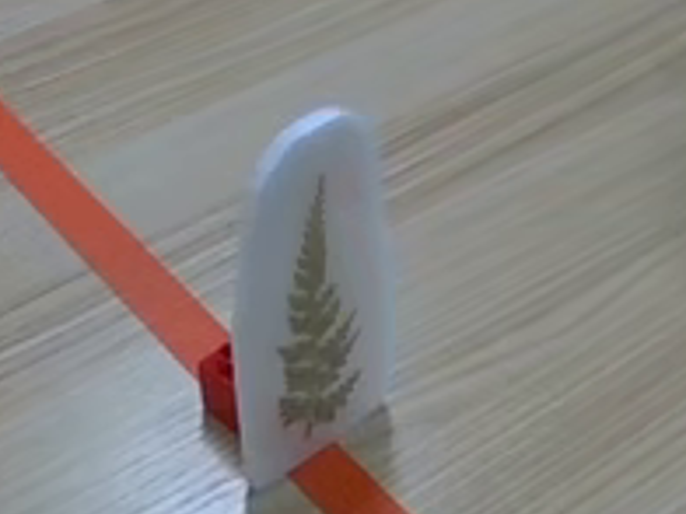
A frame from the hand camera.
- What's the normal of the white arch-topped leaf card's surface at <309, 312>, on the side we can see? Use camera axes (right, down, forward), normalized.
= (0.70, 0.43, -0.57)
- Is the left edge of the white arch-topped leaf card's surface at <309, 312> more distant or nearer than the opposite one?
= Nearer.
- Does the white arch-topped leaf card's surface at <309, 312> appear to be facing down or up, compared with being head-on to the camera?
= Down.
